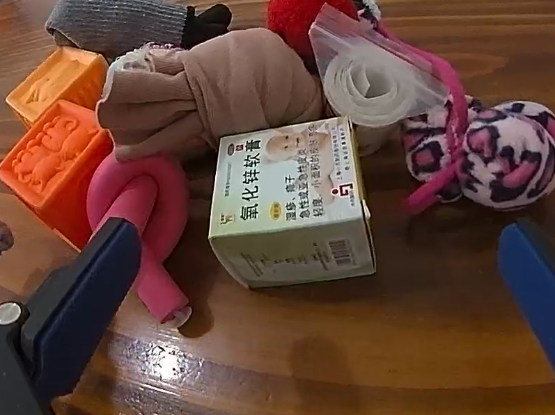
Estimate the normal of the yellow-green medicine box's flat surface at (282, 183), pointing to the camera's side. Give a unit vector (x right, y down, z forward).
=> [-0.26, -0.52, -0.81]
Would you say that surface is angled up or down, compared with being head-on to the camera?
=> up
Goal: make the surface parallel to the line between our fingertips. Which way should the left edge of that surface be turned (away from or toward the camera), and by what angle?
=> turn it 11° toward the camera
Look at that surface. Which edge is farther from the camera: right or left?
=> the left edge
